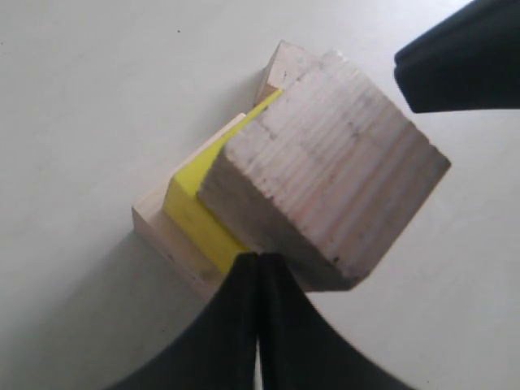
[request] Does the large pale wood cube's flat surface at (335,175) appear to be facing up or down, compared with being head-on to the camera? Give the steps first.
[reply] Normal (right, down, forward): (0.28, -0.22, -0.93)
Result: up
